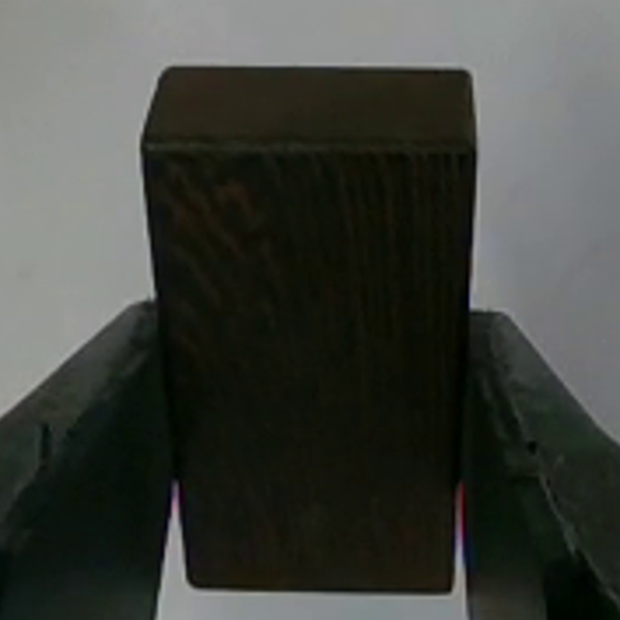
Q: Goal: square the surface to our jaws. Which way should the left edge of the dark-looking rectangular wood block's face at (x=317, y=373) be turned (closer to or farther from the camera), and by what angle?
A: 0°.
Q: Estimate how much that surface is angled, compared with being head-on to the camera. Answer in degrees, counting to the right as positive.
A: -3
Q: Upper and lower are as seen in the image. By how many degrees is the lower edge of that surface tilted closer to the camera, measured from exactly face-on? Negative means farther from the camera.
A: -42
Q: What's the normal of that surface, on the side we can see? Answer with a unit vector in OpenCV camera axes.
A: [-0.05, 0.63, -0.77]
